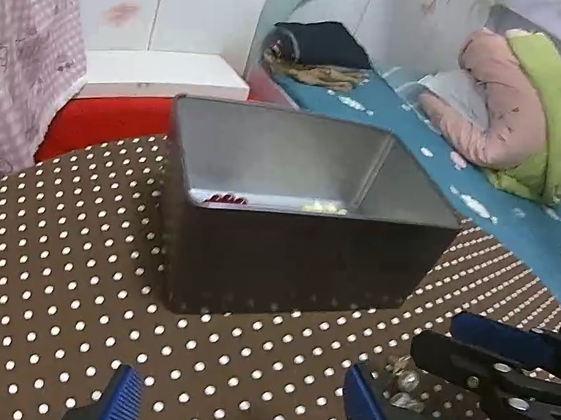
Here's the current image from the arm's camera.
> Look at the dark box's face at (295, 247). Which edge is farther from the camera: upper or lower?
lower
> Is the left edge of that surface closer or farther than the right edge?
closer
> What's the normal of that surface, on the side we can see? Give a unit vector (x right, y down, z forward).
(0.25, 0.66, -0.71)
